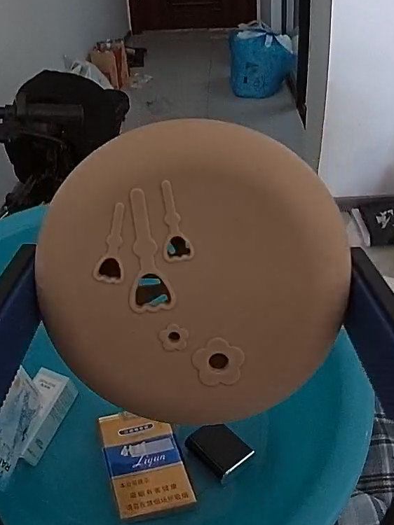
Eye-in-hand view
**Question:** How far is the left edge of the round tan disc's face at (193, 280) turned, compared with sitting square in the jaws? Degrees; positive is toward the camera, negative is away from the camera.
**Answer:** -4

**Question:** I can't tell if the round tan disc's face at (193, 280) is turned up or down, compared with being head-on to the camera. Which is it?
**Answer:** Down

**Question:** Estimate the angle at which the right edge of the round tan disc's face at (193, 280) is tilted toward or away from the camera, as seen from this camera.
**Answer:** 3 deg toward

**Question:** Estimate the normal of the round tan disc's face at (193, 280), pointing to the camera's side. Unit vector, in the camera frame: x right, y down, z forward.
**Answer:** x=-0.04, y=0.18, z=-0.98

